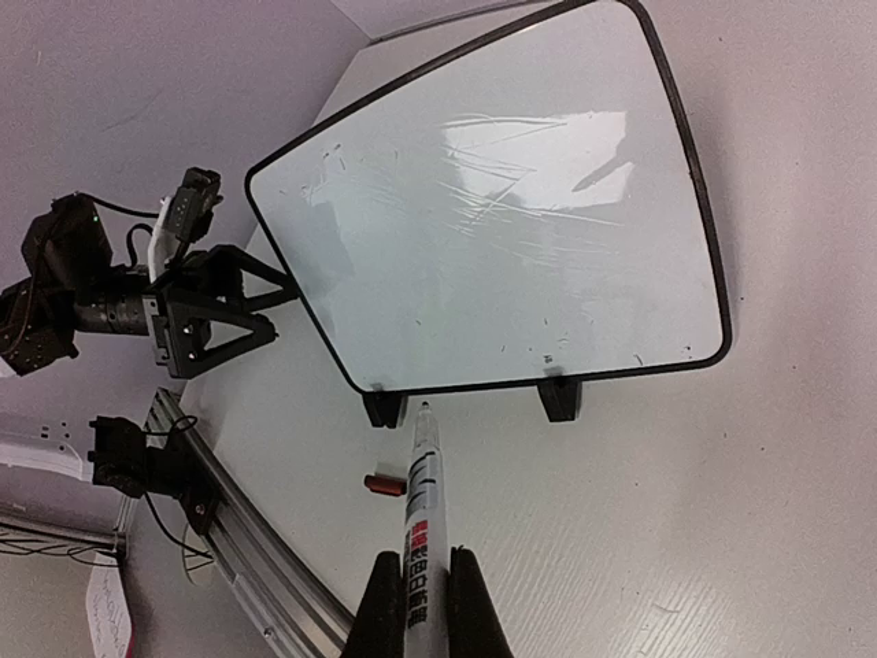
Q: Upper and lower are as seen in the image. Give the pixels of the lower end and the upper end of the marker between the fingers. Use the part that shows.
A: 426,657 and 427,403
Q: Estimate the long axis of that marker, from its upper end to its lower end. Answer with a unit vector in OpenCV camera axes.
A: (0.02, 0.29, -0.96)
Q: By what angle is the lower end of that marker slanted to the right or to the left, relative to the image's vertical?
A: 0 deg.
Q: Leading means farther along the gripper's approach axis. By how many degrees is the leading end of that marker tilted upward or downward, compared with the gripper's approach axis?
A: 9 deg downward.
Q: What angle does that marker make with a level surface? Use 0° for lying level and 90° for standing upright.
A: 37 deg.
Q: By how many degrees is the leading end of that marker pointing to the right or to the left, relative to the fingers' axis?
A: 0 deg.
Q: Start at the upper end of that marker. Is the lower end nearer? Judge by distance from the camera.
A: Yep.
